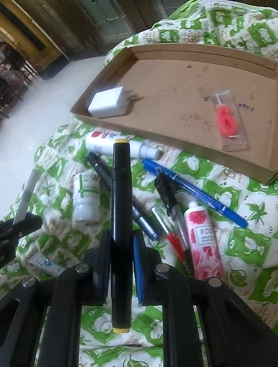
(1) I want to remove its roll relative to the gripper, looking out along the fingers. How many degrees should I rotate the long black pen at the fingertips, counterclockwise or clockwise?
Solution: Turn it CW by 1 deg
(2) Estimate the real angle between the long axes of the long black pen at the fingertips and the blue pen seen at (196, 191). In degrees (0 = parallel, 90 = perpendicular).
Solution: 48 deg
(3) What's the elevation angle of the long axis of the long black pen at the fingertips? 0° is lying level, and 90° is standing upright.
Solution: 3 deg
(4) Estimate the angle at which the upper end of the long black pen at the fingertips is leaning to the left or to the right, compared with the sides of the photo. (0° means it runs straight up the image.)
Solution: Left by 1 deg
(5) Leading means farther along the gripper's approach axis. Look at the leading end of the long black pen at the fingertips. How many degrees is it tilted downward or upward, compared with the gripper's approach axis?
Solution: Up by 57 deg
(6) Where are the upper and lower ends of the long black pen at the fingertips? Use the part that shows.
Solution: (120, 138) and (122, 332)
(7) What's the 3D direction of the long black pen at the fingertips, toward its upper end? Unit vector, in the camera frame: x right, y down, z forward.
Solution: [-0.04, -0.93, 0.35]
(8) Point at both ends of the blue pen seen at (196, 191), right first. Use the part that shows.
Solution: (247, 227) and (142, 159)
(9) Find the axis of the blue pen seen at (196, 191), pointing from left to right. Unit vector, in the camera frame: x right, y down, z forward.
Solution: [0.72, 0.49, -0.50]
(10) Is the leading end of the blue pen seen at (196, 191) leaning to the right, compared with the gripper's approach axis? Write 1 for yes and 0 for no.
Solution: 0
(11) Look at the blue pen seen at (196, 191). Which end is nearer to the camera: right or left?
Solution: Right
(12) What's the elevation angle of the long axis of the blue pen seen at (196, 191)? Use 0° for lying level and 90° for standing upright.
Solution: 0 deg
